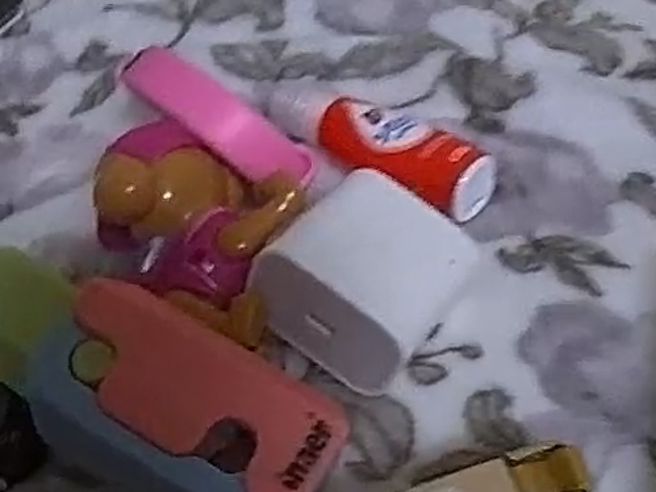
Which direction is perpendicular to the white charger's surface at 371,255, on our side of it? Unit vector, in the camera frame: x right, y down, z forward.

(0.27, -0.62, -0.74)

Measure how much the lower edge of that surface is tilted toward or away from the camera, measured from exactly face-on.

toward the camera by 40 deg

